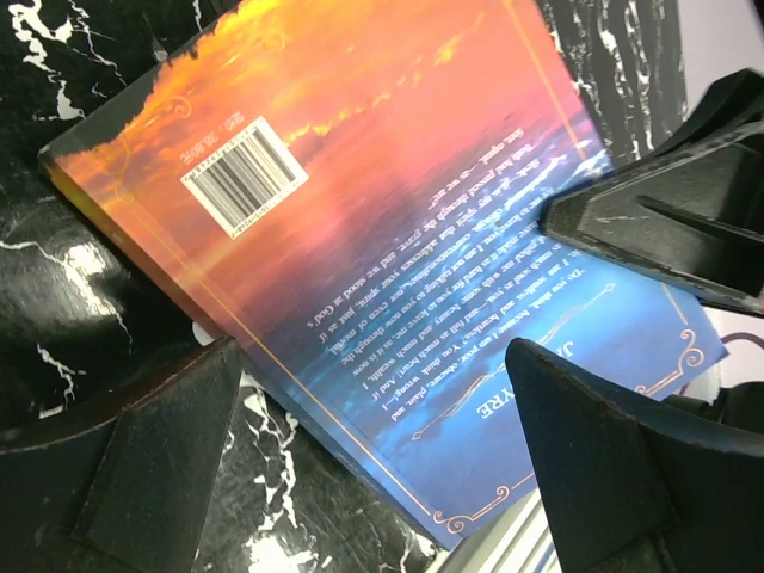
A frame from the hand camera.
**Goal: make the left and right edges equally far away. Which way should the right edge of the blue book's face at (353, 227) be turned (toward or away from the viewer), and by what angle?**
turn it 9° toward the viewer

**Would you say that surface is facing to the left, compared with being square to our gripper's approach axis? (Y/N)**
N

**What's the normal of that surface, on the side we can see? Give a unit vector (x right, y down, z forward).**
(0.22, 0.23, -0.95)

